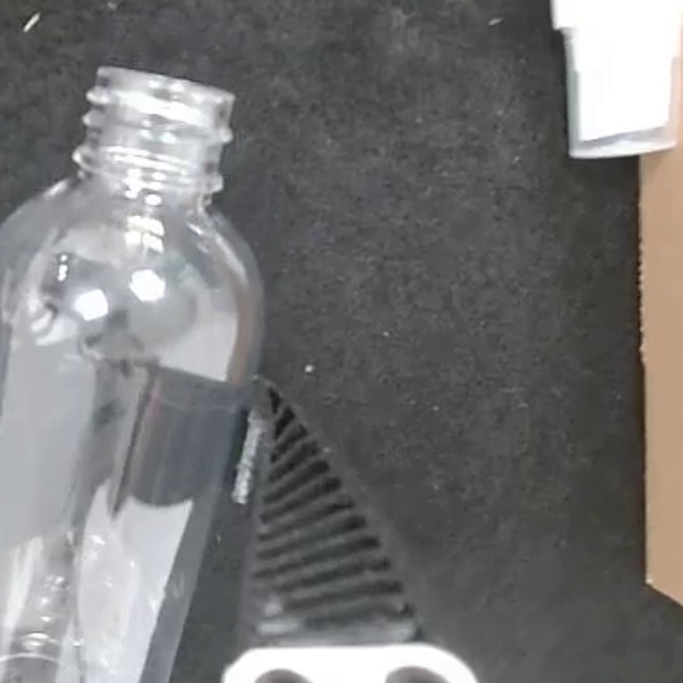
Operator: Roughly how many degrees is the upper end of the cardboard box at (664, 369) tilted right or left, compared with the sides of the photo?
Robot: 0 deg
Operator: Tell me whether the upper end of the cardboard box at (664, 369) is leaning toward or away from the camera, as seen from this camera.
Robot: Toward the camera
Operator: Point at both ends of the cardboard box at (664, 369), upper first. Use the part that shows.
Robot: (661, 142) and (663, 601)
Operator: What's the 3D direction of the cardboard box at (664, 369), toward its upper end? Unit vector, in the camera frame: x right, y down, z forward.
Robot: x=-0.06, y=-0.98, z=-0.20
